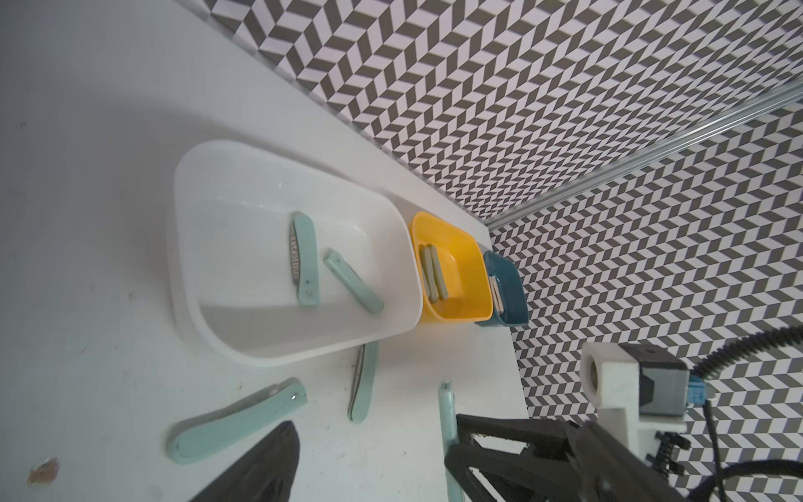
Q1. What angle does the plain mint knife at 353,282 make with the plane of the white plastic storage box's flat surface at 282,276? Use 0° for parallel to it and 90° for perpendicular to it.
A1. 1°

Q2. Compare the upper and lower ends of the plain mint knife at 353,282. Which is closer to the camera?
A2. the upper end

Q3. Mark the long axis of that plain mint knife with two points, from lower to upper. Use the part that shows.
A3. 380,313 and 325,251

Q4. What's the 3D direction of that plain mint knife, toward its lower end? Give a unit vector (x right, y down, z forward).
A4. (0.59, 0.73, 0.35)

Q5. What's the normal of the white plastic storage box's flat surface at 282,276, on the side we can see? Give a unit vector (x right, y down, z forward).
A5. (0.76, -0.31, -0.57)

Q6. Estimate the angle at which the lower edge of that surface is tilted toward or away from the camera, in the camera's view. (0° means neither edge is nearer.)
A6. toward the camera by 17°

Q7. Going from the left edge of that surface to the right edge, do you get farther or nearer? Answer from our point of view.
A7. farther

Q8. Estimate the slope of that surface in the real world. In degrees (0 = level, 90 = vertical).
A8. 1°

